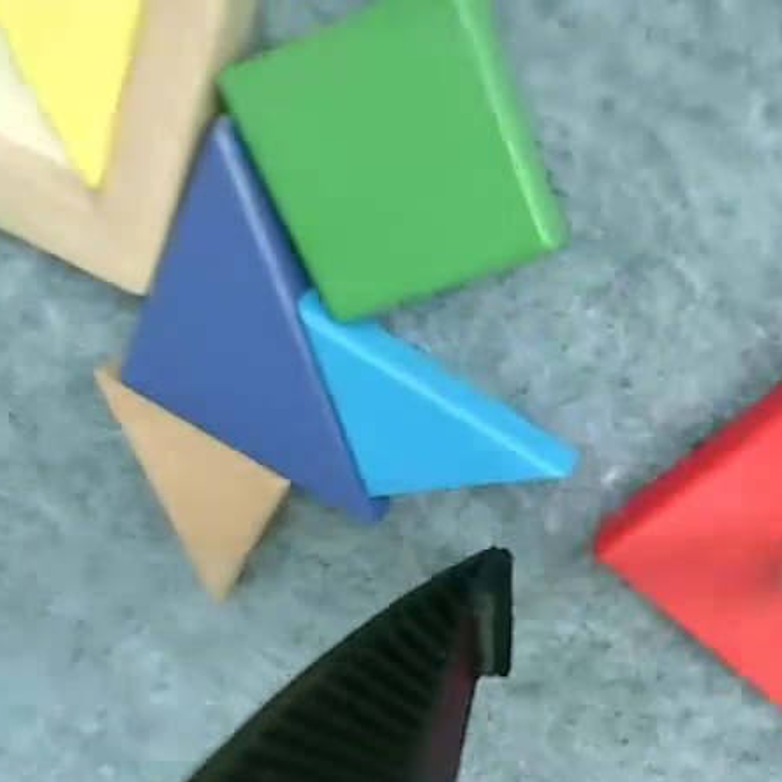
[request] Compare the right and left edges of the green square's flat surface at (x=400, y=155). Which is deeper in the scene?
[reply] The left edge
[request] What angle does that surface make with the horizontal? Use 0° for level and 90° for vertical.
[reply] 1 deg
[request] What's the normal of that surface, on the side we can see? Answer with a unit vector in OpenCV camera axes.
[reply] (-0.30, 0.43, -0.85)
